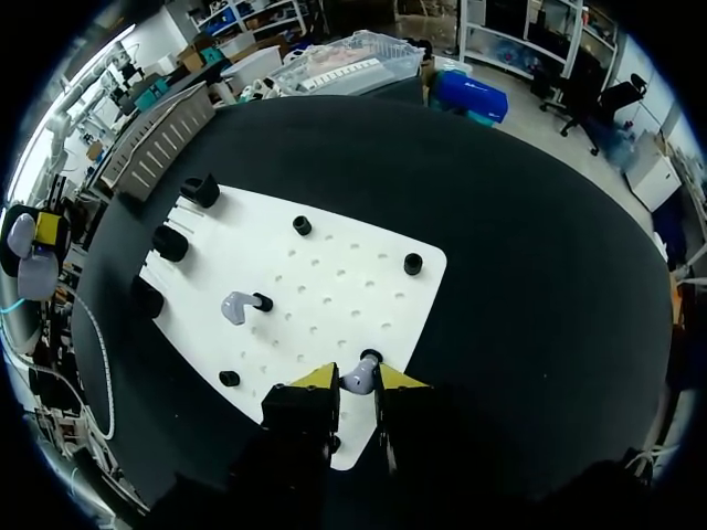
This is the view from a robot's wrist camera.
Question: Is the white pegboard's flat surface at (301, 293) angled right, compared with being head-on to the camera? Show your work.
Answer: Normal (right, down, forward): x=-0.17, y=-0.35, z=-0.92
Result: no

